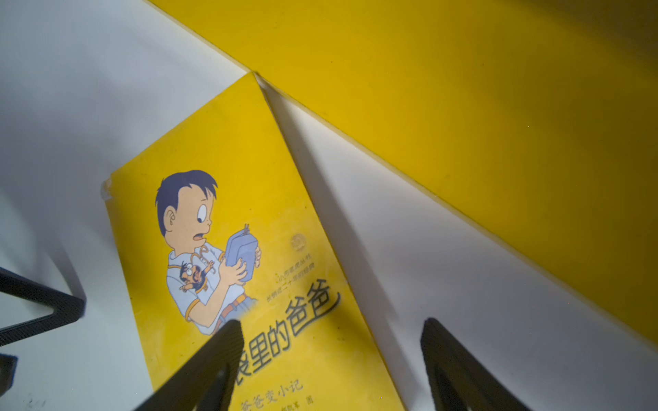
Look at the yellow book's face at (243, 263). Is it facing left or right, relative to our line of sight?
Left.
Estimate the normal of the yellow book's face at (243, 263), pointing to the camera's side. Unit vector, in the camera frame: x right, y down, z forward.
x=-0.24, y=-0.08, z=-0.97
